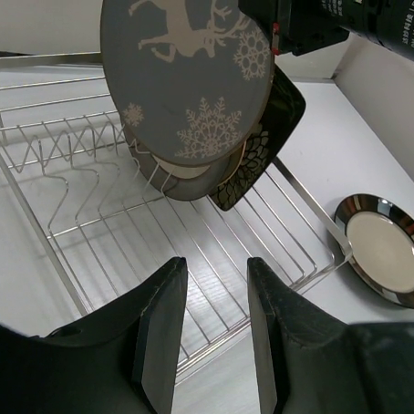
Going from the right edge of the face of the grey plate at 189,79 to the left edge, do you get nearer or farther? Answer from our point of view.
farther
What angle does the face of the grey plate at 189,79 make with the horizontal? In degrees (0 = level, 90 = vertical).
74°
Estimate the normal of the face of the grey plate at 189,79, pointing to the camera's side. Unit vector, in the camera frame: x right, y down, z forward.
x=-0.50, y=0.30, z=-0.81
